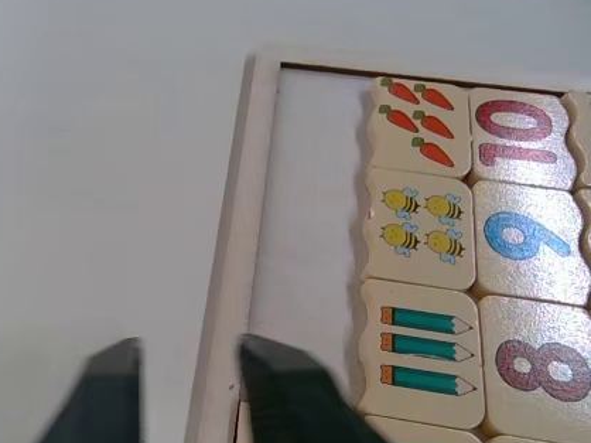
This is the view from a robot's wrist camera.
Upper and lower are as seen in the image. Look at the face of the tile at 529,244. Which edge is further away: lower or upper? The upper edge
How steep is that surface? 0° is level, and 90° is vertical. 1 degree
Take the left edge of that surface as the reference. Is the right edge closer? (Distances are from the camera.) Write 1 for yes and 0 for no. 0
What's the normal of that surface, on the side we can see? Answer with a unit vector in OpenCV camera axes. (0.18, -0.55, -0.82)
